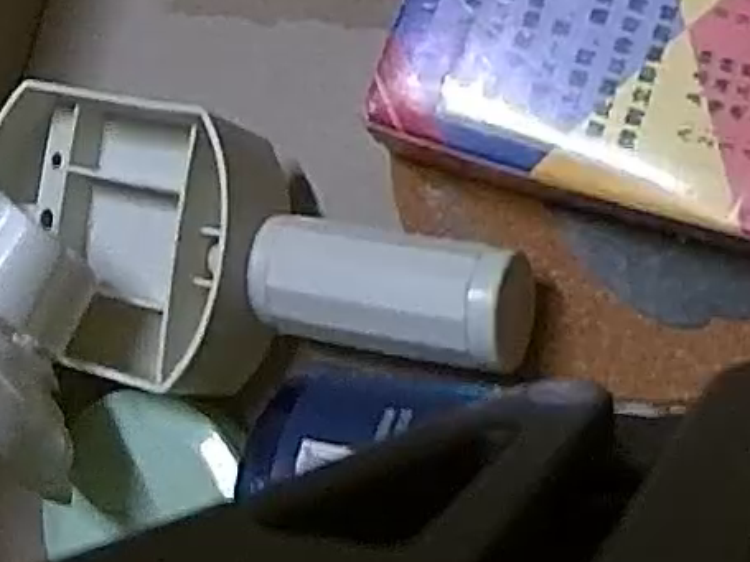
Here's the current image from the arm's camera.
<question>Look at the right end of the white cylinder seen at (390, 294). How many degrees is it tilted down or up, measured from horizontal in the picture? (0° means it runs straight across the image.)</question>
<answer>down by 9 degrees</answer>
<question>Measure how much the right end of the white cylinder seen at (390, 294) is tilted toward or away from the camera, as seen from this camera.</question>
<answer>toward by 24 degrees</answer>
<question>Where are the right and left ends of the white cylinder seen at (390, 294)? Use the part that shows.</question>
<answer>(534, 316) and (246, 268)</answer>
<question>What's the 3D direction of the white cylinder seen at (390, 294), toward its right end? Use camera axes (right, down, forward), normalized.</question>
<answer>[0.90, 0.12, -0.42]</answer>
